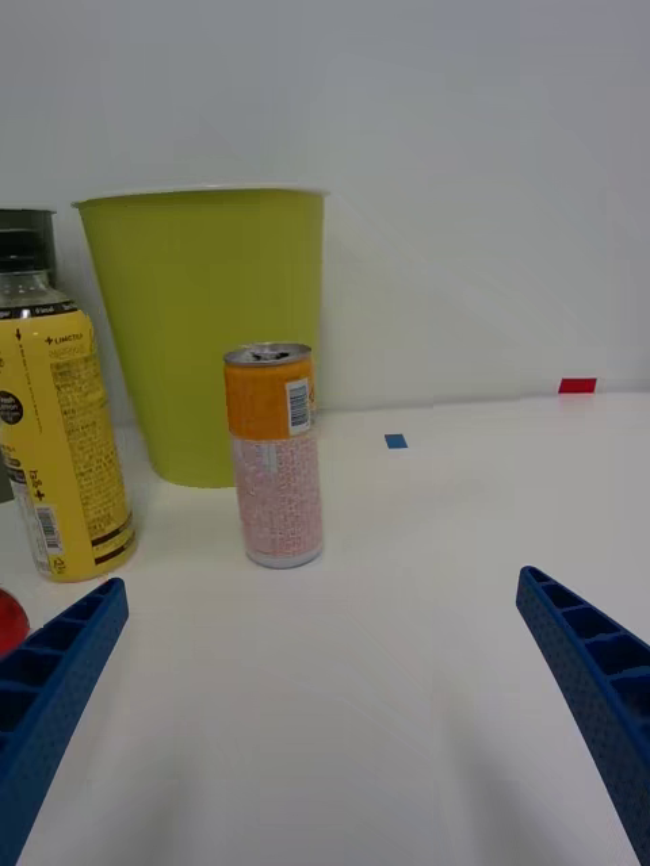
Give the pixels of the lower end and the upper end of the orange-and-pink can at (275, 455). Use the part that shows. (289, 568) and (261, 343)
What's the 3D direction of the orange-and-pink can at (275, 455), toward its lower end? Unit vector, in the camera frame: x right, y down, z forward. (0.08, 0.93, 0.36)
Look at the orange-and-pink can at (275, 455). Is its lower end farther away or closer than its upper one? farther away
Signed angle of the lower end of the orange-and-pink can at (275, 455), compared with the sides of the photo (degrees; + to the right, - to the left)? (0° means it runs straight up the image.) 7
